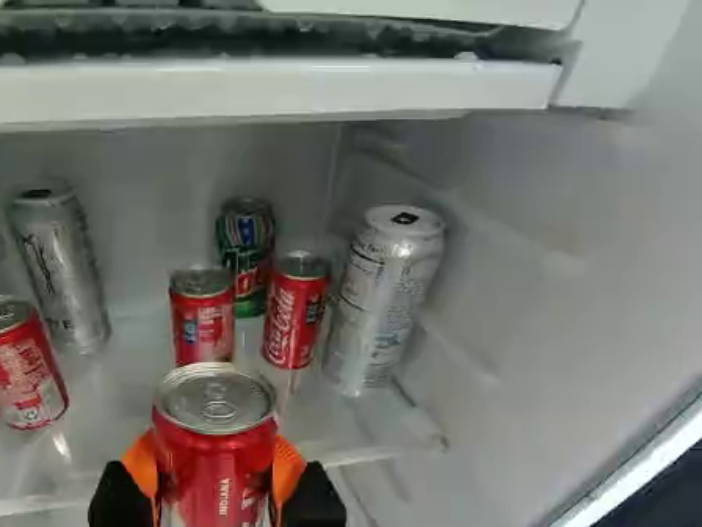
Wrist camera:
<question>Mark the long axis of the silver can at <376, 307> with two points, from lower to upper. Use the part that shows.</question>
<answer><345, 394> and <412, 206></answer>
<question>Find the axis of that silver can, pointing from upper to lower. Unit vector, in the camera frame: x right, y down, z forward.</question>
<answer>[-0.20, 0.90, 0.38]</answer>
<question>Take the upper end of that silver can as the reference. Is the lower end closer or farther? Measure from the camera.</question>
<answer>Farther.</answer>
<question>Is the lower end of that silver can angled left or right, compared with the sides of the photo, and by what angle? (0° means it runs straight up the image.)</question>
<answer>19° left.</answer>
